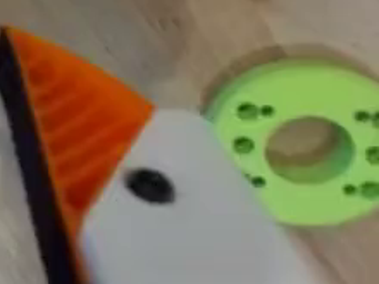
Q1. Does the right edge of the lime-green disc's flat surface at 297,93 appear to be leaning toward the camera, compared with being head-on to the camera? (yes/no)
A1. no

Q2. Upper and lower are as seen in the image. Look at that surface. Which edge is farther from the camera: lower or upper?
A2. lower

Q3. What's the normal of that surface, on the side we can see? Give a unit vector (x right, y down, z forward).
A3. x=0.18, y=0.39, z=-0.90

